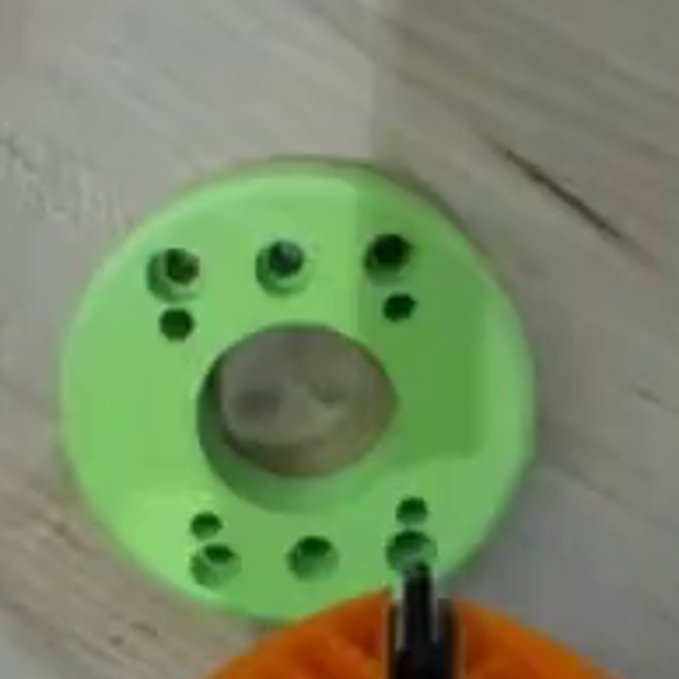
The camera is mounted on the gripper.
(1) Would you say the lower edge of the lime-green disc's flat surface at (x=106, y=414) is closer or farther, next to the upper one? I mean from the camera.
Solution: farther
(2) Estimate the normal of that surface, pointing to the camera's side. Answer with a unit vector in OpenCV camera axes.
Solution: x=0.00, y=0.28, z=-0.96
